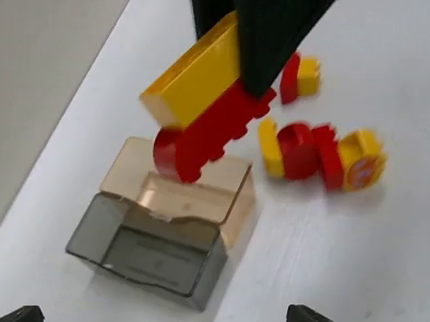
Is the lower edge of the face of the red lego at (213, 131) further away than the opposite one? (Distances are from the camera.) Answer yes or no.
Yes
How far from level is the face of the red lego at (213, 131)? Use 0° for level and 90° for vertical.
65 degrees
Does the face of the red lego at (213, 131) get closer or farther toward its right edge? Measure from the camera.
Farther
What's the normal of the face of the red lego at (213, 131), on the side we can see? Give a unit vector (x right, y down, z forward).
[0.46, 0.25, -0.85]
